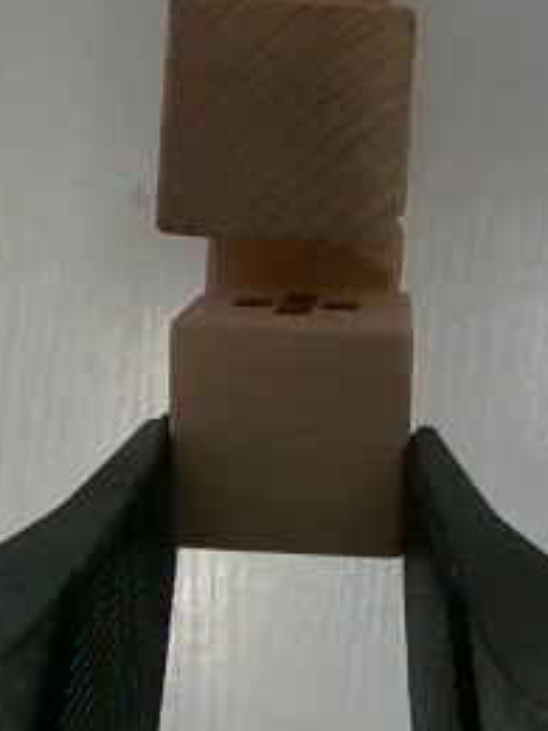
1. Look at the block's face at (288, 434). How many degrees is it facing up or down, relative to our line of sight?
13° down
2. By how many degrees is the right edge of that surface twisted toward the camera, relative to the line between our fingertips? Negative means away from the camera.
0
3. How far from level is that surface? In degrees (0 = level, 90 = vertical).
5°
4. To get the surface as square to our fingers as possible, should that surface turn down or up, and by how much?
Turn it 43° down
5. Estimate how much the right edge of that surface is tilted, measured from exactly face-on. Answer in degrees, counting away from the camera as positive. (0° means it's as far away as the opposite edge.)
-3
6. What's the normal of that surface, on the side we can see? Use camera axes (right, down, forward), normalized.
(-0.06, 0.17, -0.98)
